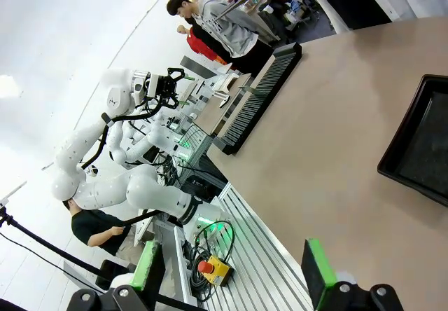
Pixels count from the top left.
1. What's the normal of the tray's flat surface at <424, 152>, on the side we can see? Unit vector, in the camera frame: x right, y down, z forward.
(-0.80, -0.51, -0.32)
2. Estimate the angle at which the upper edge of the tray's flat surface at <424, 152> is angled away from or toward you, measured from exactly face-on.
away by 34°
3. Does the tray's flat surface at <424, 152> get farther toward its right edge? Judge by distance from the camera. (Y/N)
N
